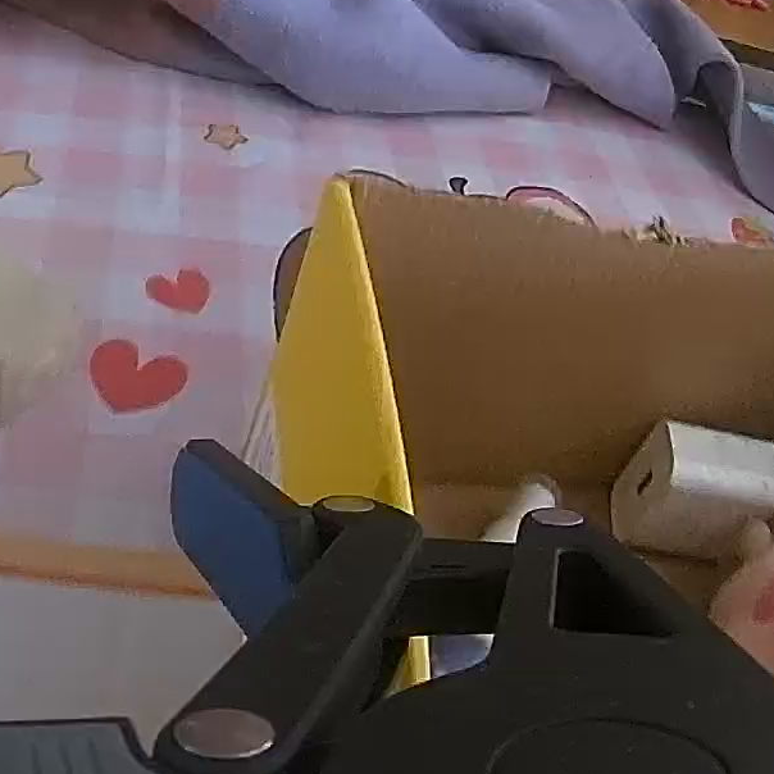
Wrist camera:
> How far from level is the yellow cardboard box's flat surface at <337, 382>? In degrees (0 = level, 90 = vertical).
89 deg
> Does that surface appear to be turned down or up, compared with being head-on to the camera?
Up
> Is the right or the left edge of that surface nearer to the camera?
The right edge
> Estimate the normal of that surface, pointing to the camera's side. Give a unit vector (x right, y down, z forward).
x=-0.94, y=-0.09, z=-0.34
